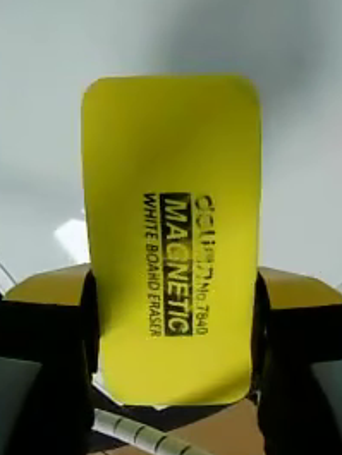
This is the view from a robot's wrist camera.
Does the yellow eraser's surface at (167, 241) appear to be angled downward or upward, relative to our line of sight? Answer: Down
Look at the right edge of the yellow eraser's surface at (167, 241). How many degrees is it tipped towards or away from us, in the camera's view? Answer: Towards by 1 degree
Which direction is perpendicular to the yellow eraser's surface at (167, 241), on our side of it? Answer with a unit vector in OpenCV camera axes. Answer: [-0.01, 0.26, -0.97]
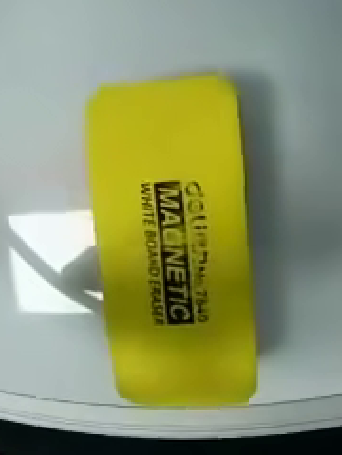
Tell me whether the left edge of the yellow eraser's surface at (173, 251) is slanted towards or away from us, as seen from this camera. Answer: Away
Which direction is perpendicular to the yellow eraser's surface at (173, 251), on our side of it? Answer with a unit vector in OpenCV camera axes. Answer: [-0.16, 0.13, -0.98]
